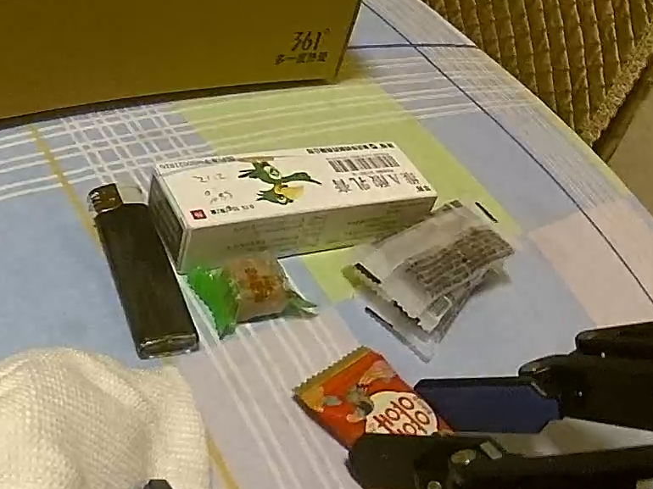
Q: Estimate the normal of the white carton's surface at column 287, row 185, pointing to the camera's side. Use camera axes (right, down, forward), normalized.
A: x=0.32, y=-0.68, z=-0.65
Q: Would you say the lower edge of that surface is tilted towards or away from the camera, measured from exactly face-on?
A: towards
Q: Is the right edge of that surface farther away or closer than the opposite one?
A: farther away
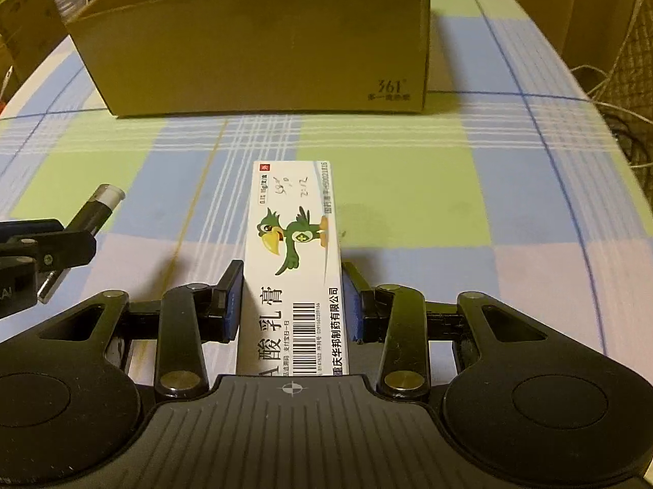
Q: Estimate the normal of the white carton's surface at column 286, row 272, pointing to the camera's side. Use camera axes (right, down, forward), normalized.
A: x=0.06, y=-0.53, z=-0.85
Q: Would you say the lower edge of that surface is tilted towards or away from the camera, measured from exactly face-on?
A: towards
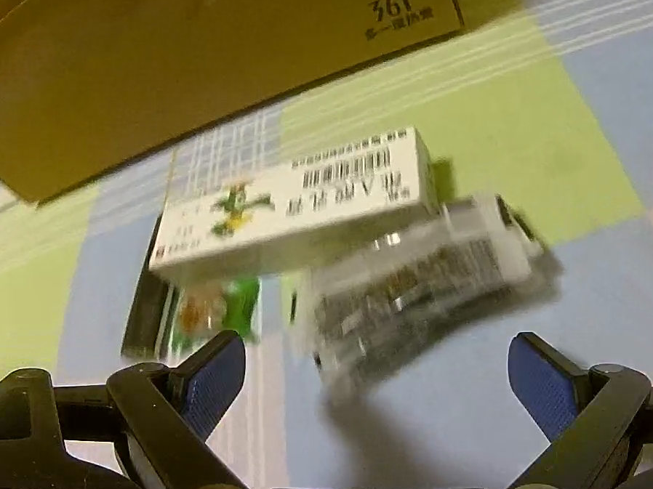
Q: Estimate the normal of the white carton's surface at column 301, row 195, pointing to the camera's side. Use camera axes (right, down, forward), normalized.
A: x=-0.43, y=-0.48, z=-0.77
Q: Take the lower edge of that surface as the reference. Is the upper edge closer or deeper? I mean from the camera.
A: deeper
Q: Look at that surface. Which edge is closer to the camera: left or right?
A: right
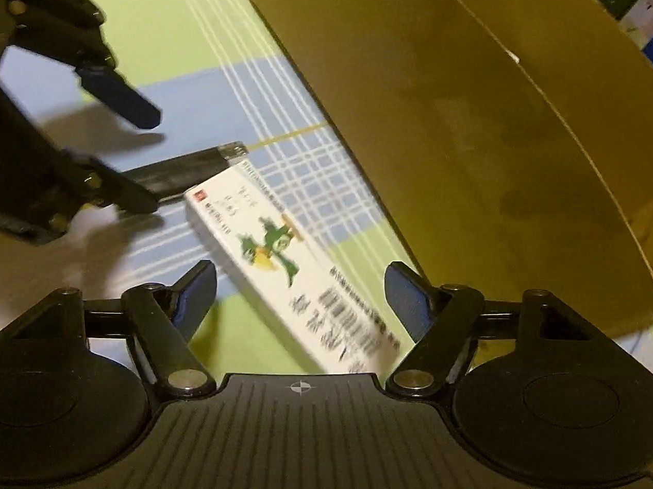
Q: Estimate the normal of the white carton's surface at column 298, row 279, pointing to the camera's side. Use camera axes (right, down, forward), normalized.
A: x=0.30, y=-0.34, z=-0.89
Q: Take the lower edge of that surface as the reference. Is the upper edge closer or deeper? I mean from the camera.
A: deeper
